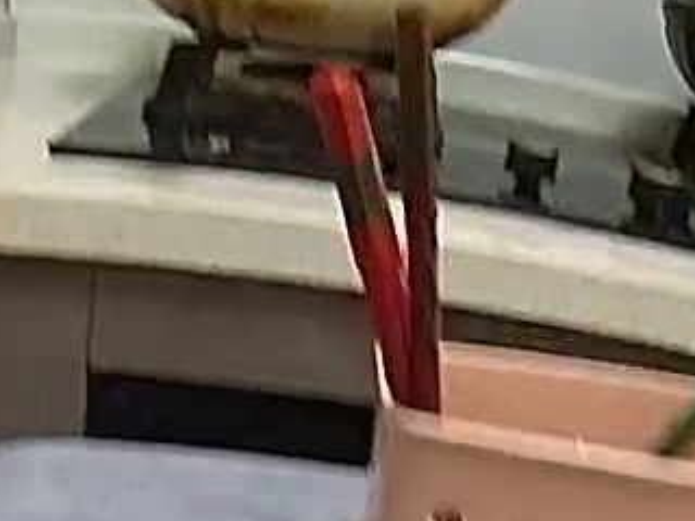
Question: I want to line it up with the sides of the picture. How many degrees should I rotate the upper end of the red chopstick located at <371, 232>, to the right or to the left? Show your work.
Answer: Ends: upper <331, 62>; lower <410, 404>
Result: Turn it to the right by 13 degrees.

